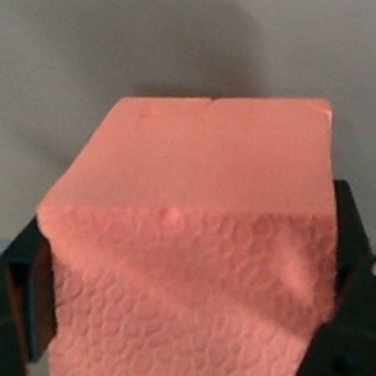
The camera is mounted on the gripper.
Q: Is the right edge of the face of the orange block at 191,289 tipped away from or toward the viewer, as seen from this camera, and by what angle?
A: toward by 9 degrees
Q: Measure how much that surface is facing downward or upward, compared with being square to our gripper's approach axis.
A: down by 2 degrees
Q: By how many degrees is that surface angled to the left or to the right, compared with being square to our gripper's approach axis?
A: left by 4 degrees
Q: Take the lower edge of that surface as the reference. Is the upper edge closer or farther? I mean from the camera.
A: closer
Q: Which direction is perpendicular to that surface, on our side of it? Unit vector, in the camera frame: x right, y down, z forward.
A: (-0.15, 0.41, -0.90)
